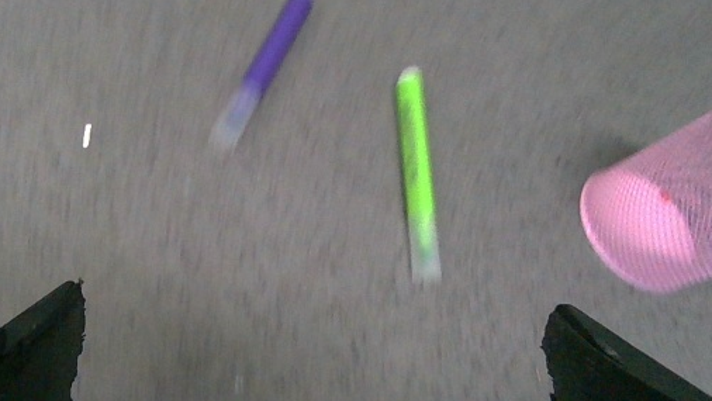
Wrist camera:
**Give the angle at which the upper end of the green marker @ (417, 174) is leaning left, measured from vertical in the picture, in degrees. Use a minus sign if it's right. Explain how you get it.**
Ends: upper (408, 68); lower (426, 281)
Result: 5

